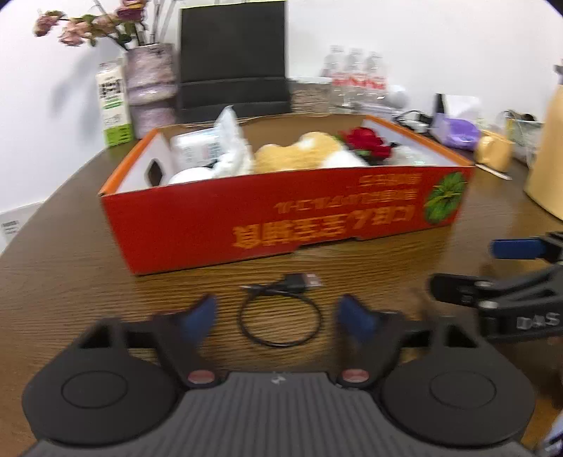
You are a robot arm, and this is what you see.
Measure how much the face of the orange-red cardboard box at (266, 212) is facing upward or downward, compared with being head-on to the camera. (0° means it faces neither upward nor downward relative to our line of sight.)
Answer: down by 33°
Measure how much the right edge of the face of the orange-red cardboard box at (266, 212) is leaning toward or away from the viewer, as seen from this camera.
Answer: away by 14°
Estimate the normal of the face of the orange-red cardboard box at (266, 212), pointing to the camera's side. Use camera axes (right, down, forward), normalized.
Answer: (0.25, 0.58, -0.77)
